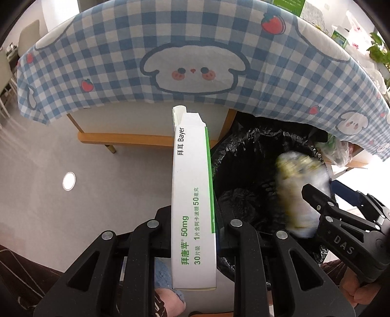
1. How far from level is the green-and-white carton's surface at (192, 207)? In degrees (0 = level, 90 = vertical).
6°
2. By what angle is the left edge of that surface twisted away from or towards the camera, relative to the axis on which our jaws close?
0°
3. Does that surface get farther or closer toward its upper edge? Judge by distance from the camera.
Farther
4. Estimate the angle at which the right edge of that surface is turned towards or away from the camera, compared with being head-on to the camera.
0°
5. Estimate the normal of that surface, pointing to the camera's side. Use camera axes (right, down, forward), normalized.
x=0.02, y=-0.51, z=-0.86
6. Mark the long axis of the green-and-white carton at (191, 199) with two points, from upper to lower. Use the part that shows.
(189, 105) and (194, 291)
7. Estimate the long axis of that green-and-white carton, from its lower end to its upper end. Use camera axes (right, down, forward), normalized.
x=-0.03, y=-0.86, z=0.51
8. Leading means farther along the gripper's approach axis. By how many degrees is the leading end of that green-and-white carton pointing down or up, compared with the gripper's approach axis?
44° up
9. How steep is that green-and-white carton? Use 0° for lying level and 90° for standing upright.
6°
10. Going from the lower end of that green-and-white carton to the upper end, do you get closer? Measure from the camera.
No
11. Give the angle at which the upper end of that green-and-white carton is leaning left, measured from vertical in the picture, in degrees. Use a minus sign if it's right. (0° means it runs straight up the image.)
1
